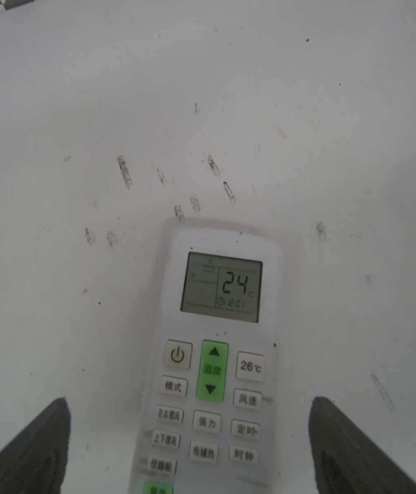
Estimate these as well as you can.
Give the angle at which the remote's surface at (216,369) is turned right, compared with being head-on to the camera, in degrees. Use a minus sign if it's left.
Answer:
2
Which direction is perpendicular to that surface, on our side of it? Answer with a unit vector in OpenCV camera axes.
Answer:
x=0.02, y=-0.35, z=-0.94
